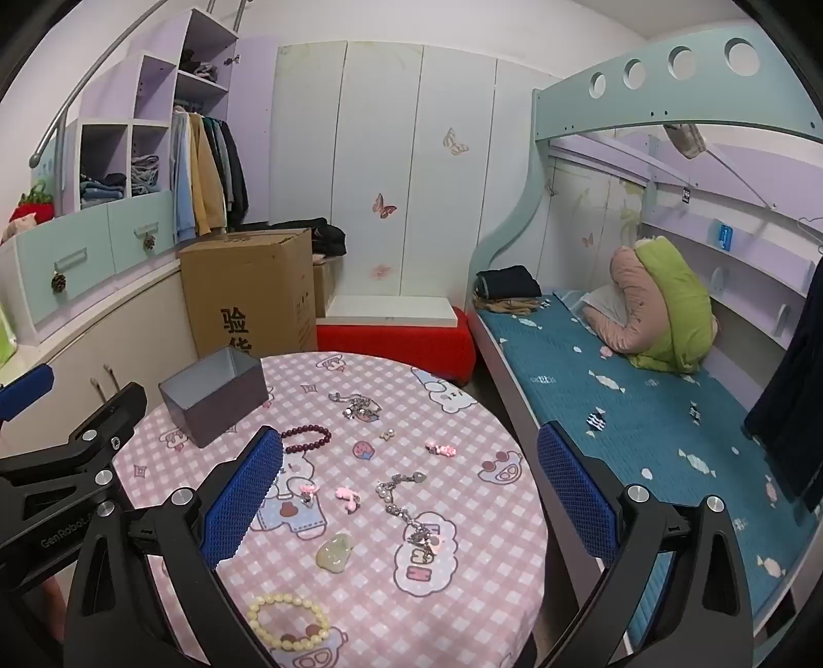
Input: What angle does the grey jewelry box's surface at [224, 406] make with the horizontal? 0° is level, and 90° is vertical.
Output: 90 degrees
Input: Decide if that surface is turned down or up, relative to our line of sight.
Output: down
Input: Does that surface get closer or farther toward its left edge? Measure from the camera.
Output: closer
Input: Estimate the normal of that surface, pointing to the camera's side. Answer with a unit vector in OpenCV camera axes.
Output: x=0.91, y=0.23, z=-0.36
